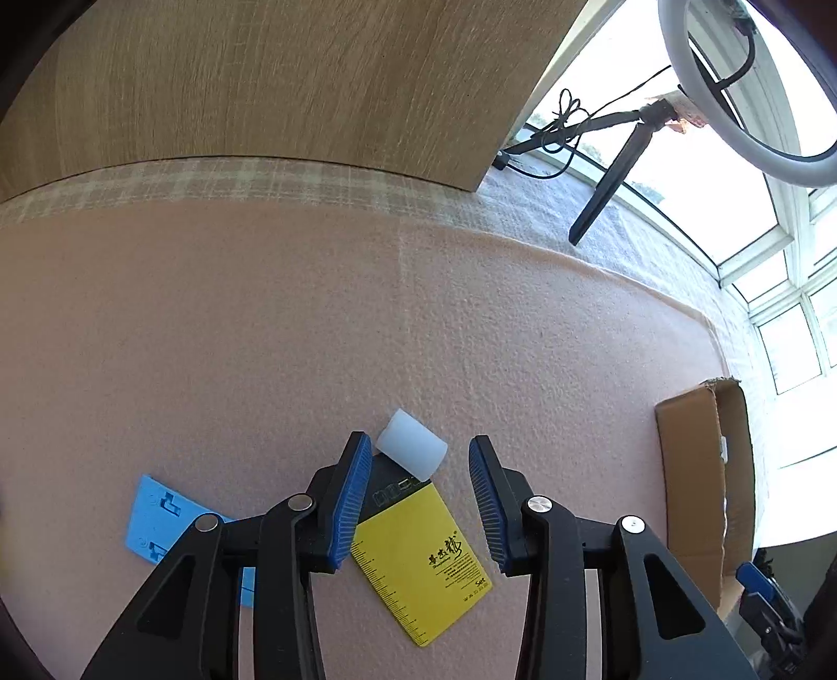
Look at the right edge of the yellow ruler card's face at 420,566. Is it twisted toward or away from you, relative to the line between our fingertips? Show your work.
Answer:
Normal (right, down, forward): (0.36, -0.40, -0.84)
Line between the fingertips: (1.00, 0.01, 0.01)
Result: Away
